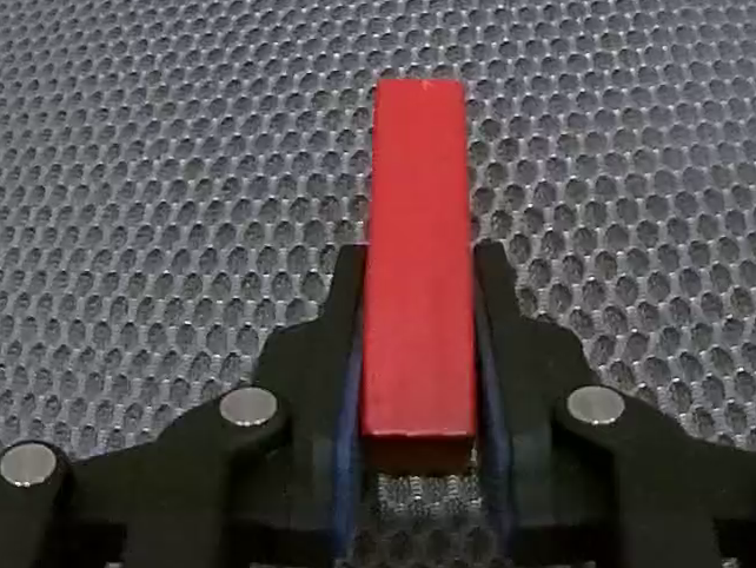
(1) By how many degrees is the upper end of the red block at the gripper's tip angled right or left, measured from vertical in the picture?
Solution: 0°.
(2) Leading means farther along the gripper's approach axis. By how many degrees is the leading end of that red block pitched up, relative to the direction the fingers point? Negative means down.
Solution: 29
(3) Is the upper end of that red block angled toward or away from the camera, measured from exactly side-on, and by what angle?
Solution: Away by 33°.
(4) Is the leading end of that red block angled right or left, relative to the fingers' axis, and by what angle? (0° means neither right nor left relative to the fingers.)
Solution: Right by 1°.
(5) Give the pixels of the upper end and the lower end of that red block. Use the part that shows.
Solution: [420, 79] and [419, 472]
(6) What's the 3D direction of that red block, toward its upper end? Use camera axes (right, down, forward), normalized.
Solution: (0.04, -0.87, 0.49)
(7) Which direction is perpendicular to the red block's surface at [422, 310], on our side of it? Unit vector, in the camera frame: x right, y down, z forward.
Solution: (-0.04, -0.50, -0.87)
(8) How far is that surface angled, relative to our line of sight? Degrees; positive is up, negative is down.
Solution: 28
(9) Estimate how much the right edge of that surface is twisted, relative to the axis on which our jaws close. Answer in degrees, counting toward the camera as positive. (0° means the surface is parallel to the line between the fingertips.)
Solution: 0
